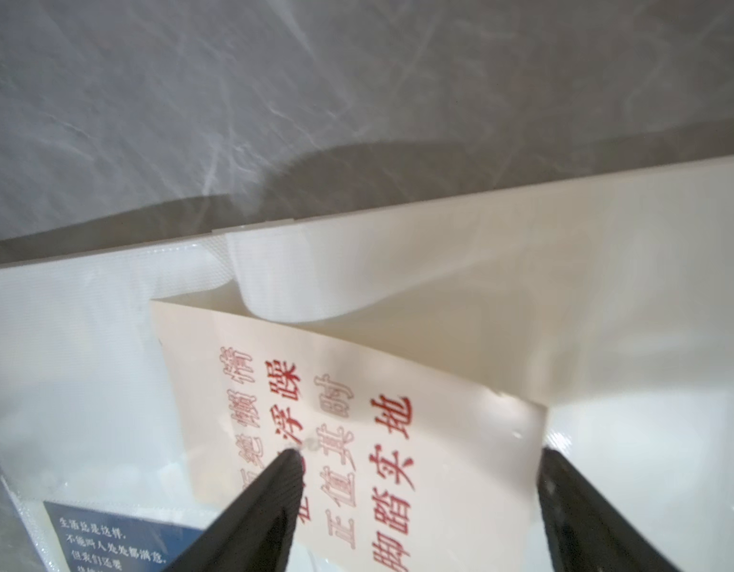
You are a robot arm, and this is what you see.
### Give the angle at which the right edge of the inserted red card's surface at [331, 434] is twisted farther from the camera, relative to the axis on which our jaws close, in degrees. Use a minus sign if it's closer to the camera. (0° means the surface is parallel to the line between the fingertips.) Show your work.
Normal (right, down, forward): x=-0.47, y=0.22, z=-0.85
Line between the fingertips: x=0.99, y=0.01, z=-0.16
Result: -19

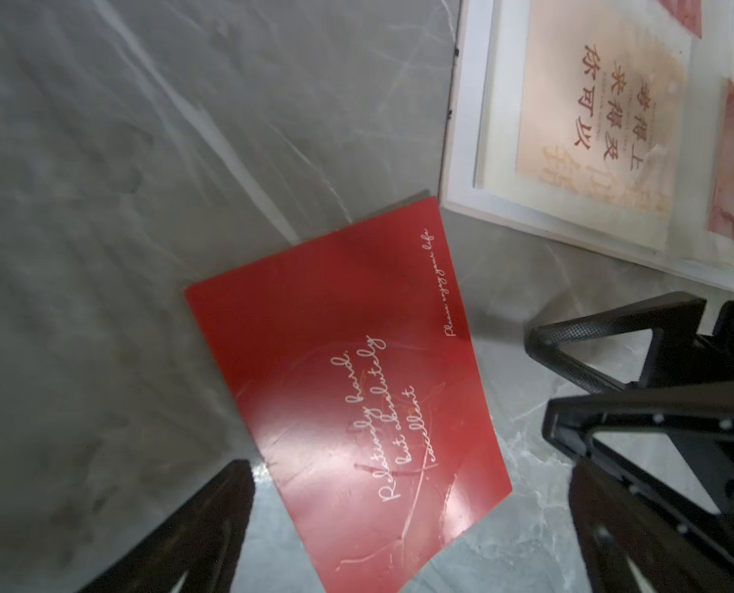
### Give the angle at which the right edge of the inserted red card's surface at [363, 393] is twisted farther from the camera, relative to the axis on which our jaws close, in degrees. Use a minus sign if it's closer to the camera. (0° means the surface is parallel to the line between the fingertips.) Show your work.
Normal (right, down, forward): x=0.41, y=0.09, z=-0.91
Line between the fingertips: x=0.99, y=0.00, z=-0.12
Result: 31

